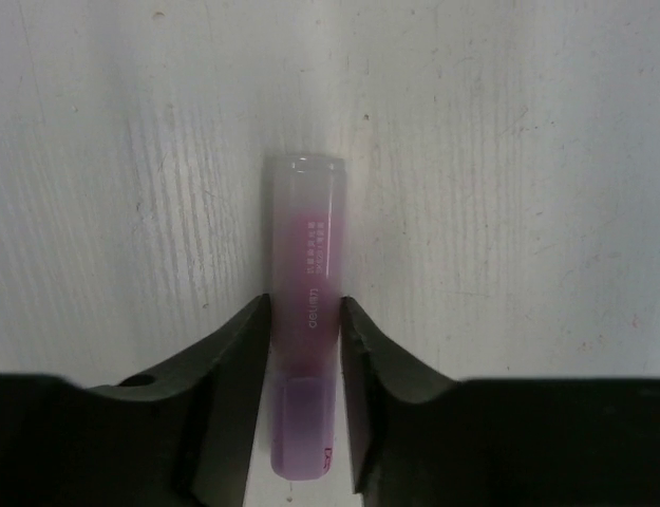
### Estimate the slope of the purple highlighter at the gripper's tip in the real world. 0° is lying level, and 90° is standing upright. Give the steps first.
Ends: upper 312,156; lower 299,480
Axis, lower to upper (right, down, forward): [0.05, -0.98, -0.17]
Up: [0.07, 0.22, -0.97]
Result: 3°.

